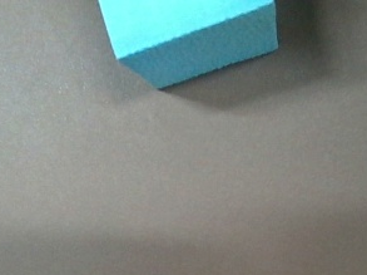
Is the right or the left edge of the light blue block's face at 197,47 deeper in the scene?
The right edge.
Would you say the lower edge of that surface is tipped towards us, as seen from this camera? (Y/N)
N
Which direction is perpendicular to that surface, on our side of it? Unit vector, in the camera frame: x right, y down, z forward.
x=0.27, y=0.95, z=-0.16
